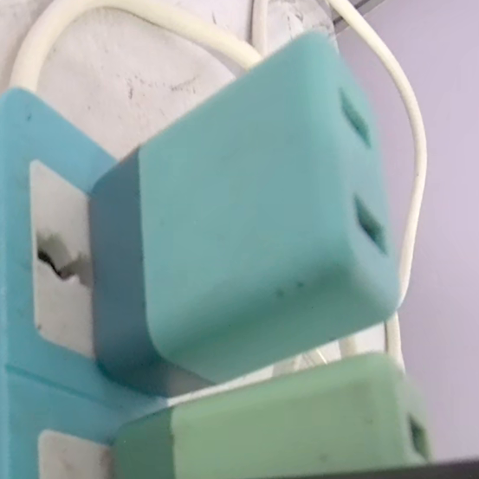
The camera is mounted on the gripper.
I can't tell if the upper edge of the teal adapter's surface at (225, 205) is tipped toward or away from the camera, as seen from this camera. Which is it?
away

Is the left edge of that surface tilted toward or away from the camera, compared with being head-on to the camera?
away

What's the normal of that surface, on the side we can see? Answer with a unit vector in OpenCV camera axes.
(-0.43, -0.40, -0.81)

